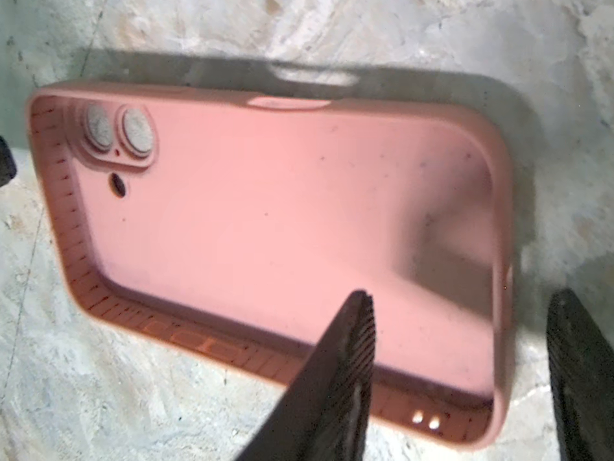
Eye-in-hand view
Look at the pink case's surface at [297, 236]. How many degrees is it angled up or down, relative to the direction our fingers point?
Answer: 15 deg up
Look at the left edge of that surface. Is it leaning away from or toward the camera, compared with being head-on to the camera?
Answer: away from the camera
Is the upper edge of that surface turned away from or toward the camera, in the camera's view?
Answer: toward the camera
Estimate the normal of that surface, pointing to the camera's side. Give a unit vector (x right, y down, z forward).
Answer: x=-0.59, y=0.46, z=-0.66
